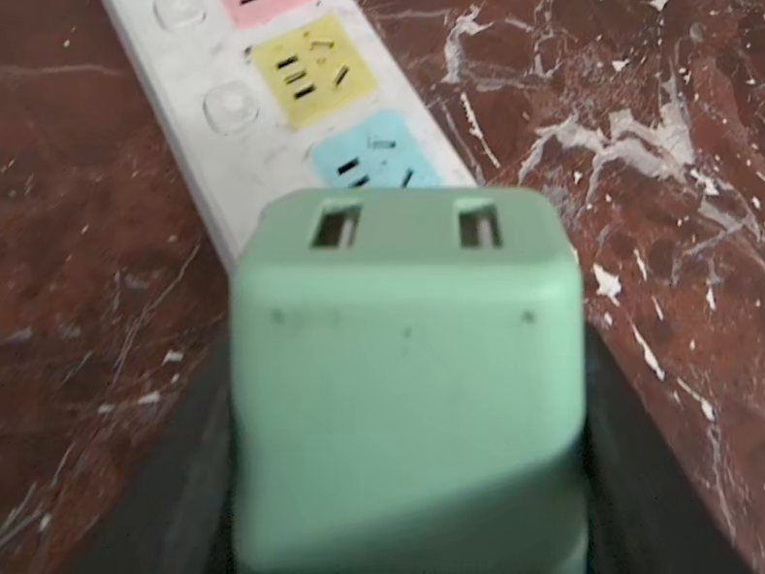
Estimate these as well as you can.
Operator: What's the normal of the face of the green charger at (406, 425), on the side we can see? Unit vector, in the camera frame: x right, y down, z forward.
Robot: x=-0.04, y=0.40, z=-0.91
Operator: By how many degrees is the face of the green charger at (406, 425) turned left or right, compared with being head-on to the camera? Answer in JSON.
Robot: {"direction": "none", "degrees": 0}
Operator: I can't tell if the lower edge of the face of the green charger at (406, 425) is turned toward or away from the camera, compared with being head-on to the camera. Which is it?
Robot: away
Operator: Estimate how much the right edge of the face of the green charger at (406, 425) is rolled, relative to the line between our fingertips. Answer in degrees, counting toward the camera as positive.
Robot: 0
